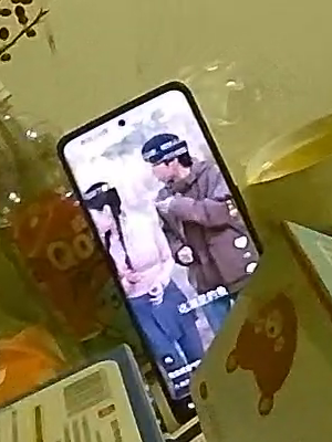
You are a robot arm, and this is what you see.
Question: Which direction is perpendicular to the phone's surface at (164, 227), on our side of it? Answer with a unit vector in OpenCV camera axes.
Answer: [-0.19, -0.07, -0.98]

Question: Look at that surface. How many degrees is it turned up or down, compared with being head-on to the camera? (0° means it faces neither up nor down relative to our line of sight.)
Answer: Up by 4 deg.

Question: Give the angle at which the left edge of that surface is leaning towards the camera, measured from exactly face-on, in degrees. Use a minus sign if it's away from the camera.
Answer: -11

